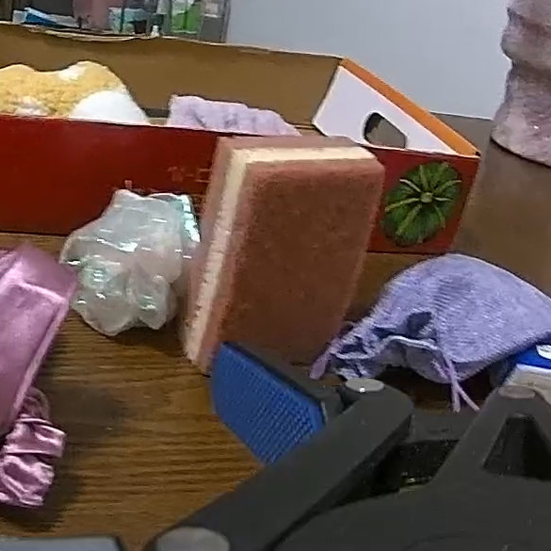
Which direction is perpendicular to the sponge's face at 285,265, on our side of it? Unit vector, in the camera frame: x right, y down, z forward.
(0.49, 0.50, -0.72)
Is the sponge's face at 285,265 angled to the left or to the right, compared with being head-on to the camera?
to the right
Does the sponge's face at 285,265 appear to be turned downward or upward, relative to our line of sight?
downward
